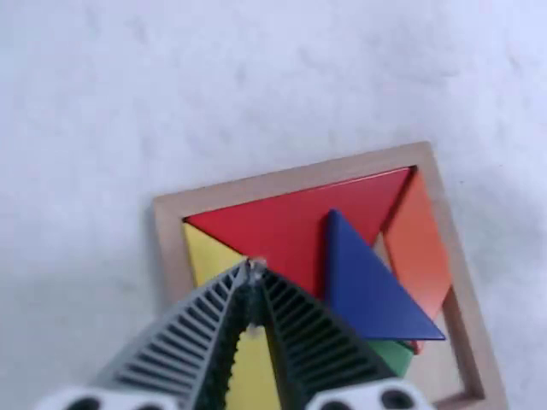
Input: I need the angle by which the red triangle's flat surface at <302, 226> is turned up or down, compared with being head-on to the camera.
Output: Up by 7°
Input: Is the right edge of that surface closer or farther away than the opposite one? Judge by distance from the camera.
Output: Farther away
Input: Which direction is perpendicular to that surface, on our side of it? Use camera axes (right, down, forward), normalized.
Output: x=0.24, y=-0.17, z=-0.96
